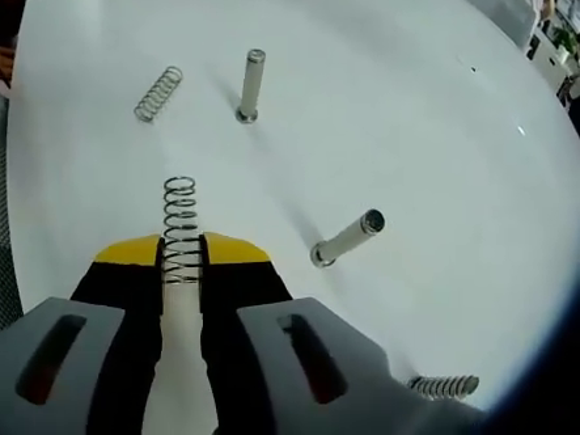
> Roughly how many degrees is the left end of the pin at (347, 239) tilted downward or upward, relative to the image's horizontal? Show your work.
Ends: left (311, 260); right (383, 215)
Result: 32 deg down
